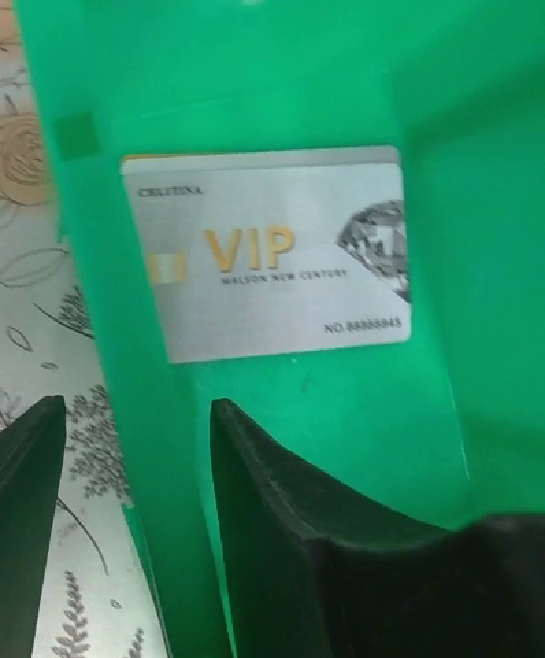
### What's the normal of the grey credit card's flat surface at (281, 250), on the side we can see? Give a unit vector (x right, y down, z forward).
x=0.32, y=0.03, z=-0.95

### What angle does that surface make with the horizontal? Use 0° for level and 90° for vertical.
2 degrees

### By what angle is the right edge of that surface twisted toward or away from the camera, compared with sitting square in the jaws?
away by 7 degrees

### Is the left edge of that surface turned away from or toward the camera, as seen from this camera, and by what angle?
toward by 20 degrees

